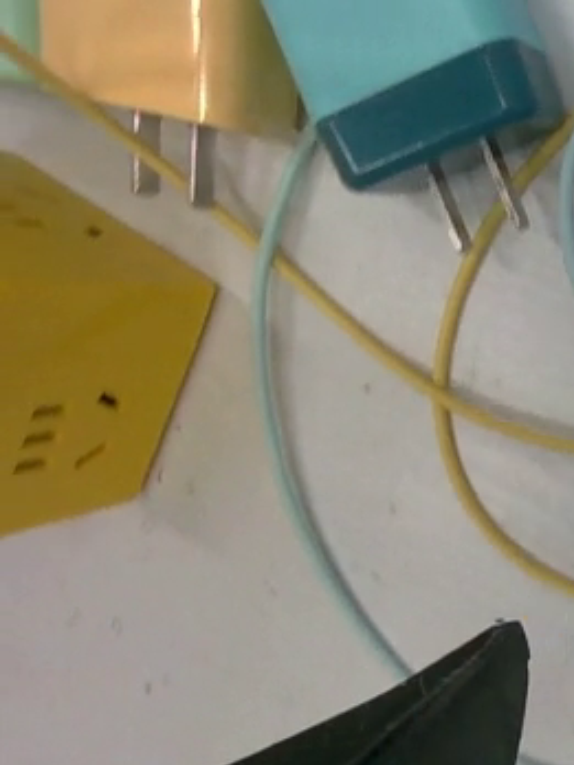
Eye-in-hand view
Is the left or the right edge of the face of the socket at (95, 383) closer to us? left
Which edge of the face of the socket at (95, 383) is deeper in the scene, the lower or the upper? lower
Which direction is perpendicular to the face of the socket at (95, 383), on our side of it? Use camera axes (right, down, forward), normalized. [0.75, 0.46, -0.47]
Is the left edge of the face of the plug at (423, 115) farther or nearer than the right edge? farther
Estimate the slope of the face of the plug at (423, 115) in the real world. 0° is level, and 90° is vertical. 24 degrees
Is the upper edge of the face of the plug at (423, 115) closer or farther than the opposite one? closer
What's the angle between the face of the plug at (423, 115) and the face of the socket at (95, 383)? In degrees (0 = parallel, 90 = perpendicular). 73 degrees
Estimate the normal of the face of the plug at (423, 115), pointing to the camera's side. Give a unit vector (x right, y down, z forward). [-0.40, 0.49, -0.78]
